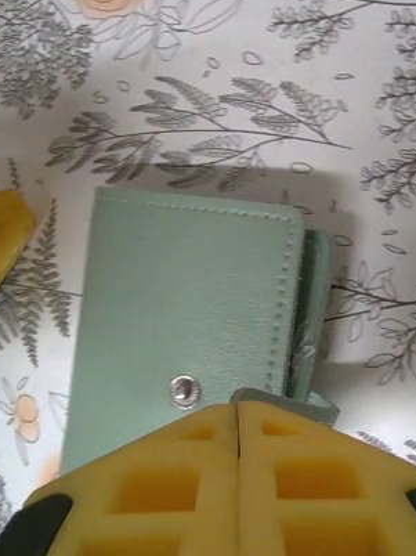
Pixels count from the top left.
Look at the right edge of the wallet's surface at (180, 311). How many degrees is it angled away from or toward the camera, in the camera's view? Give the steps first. Normal (right, down, forward): x=-0.50, y=-0.01, z=-0.86
Result: Toward the camera by 33°
